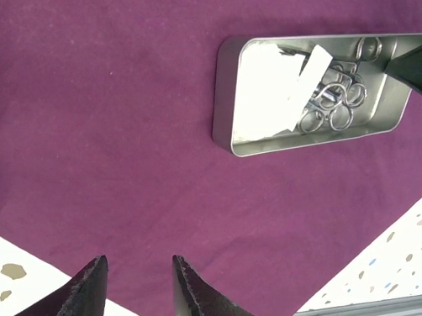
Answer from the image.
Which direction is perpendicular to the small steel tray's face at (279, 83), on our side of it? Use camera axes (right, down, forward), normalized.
[0.52, 0.38, -0.77]
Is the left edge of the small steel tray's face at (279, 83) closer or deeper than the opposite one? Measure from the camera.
closer
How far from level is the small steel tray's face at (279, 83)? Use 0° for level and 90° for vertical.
2°
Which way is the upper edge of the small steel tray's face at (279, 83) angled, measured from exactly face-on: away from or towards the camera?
towards the camera
